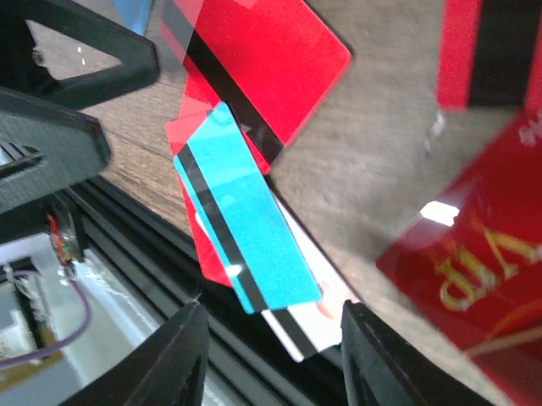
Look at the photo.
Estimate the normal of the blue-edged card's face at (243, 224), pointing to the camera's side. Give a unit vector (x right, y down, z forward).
(-0.68, 0.28, -0.68)
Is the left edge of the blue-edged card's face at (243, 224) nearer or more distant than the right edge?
more distant
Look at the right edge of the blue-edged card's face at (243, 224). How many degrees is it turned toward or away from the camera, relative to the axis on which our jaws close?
toward the camera by 43 degrees
